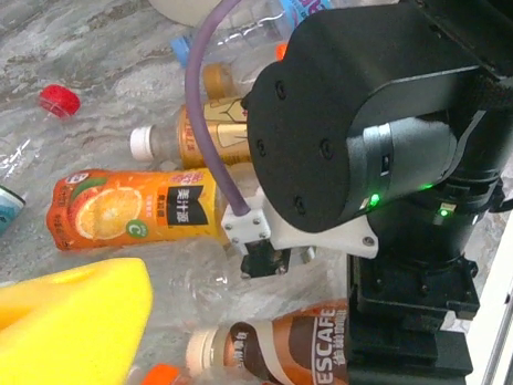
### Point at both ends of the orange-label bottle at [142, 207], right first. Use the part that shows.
[224, 199] and [46, 216]

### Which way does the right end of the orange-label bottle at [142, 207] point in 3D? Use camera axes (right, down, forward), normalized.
x=0.97, y=-0.08, z=-0.22

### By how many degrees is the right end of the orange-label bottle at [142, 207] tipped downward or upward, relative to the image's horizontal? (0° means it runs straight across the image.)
Up by 5 degrees.

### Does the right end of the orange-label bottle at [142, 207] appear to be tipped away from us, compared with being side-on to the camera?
No.

